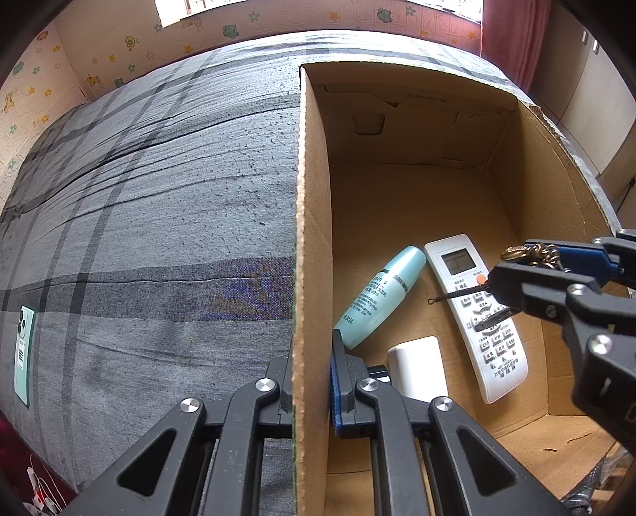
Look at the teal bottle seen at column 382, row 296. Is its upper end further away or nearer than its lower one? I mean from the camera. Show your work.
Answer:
Ends: upper column 421, row 249; lower column 341, row 342
Axis, lower to upper (right, down, forward): [0.69, -0.69, 0.23]
Result: Further away
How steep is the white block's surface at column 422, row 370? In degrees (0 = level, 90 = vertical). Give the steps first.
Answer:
Normal (right, down, forward): [-0.06, -0.50, -0.86]
Up: [-0.05, -0.45, -0.89]
Result: 4°
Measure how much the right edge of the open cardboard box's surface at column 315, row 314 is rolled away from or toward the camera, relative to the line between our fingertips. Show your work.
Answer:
Normal (right, down, forward): [0.96, -0.13, -0.25]
Line between the fingertips: [1.00, 0.01, 0.03]
Result: 72° away from the camera
